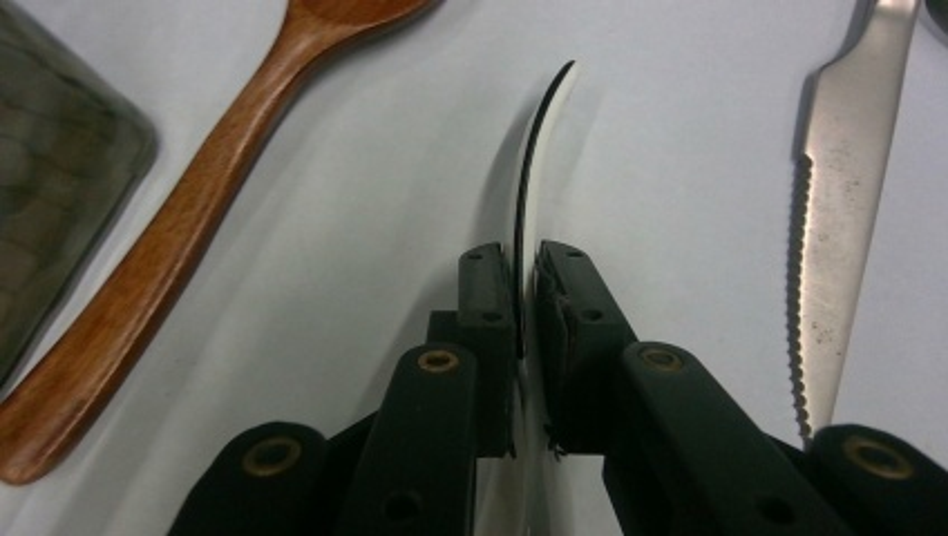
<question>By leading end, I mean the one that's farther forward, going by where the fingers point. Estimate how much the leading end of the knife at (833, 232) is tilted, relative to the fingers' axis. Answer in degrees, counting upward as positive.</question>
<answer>61</answer>
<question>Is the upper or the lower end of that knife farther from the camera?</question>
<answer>Upper</answer>
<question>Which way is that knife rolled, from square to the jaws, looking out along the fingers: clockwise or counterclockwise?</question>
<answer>CW</answer>
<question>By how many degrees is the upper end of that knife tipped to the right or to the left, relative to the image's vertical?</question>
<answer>8 deg right</answer>
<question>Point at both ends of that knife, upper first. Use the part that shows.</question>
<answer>(866, 3) and (803, 438)</answer>
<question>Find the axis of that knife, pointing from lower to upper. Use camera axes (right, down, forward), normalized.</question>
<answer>[0.27, -0.95, 0.19]</answer>
